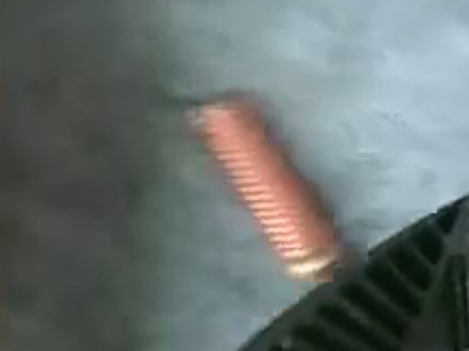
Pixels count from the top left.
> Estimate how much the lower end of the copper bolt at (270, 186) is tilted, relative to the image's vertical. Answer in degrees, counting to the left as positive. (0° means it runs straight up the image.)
-34
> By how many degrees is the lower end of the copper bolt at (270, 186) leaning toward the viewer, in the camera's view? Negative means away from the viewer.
-2
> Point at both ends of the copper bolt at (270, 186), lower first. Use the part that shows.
(329, 274) and (210, 97)
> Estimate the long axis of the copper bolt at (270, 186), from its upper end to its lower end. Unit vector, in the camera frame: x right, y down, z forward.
(0.55, 0.83, 0.01)
